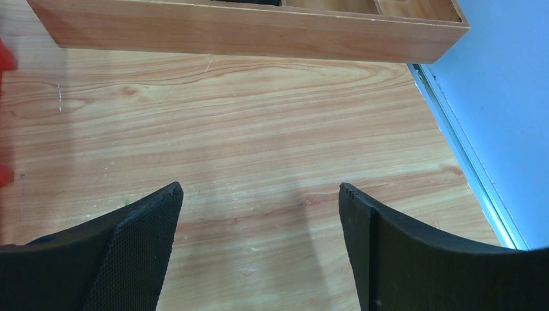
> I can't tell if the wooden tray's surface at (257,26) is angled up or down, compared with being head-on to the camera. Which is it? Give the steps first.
Normal (right, down, forward): [0.12, 0.91, -0.39]
Result: Down
